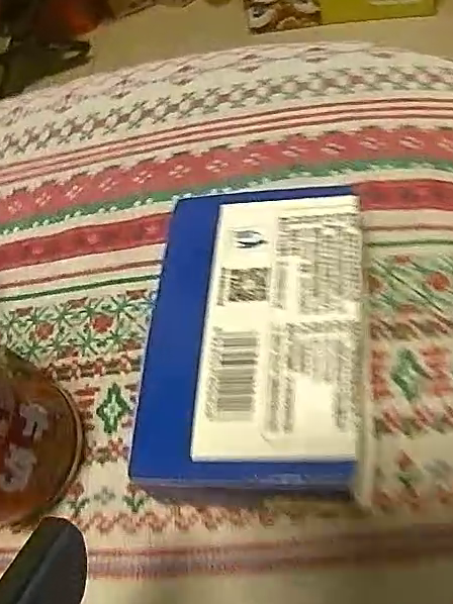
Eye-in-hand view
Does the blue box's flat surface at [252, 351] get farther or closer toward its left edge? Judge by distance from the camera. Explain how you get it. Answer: Normal (right, down, forward): x=-0.25, y=-0.54, z=-0.80
Result: farther
